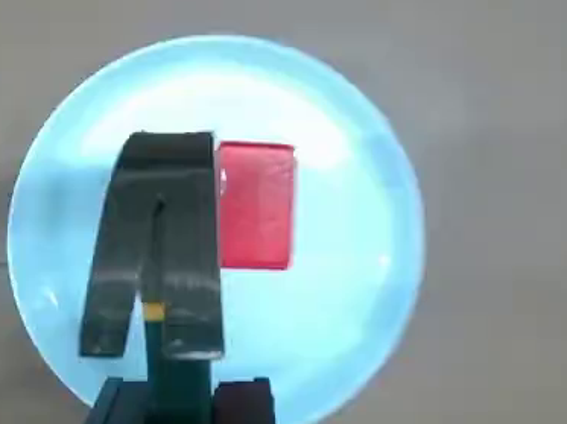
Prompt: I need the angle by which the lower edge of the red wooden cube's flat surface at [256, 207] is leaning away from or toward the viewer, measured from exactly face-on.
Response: 2 degrees away

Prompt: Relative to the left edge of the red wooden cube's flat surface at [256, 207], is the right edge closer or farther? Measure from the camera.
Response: farther

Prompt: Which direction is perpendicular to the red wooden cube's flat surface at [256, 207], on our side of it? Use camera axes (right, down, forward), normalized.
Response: x=0.18, y=0.03, z=-0.98

